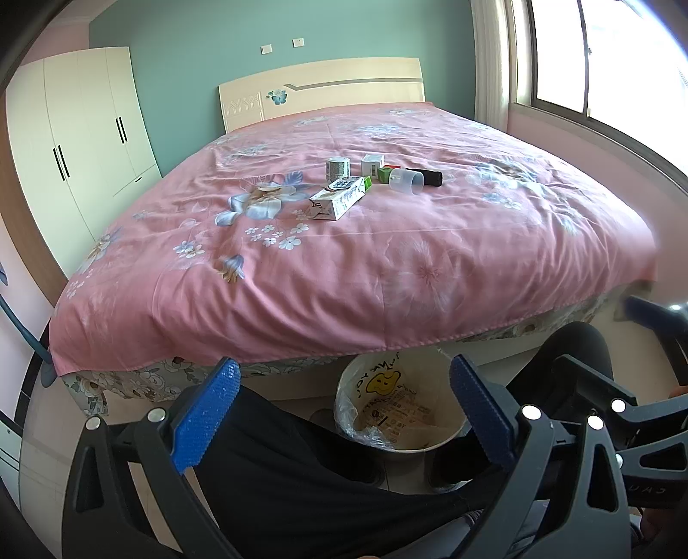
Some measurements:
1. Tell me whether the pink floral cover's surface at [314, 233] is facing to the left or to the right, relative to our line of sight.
left
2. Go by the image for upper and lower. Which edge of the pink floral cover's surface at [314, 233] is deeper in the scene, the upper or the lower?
upper
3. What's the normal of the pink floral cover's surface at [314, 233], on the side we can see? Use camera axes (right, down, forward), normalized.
x=-0.11, y=-0.73, z=-0.67
